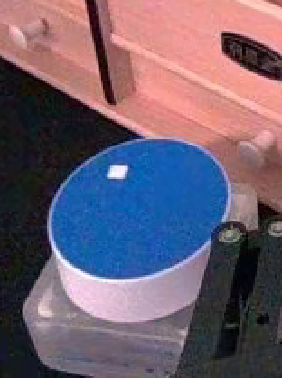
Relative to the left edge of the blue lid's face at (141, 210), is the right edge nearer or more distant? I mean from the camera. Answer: nearer
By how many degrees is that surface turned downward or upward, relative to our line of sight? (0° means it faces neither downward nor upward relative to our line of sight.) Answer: 38° up
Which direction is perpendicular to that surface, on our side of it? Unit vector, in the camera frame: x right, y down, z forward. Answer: (-0.16, -0.63, -0.76)
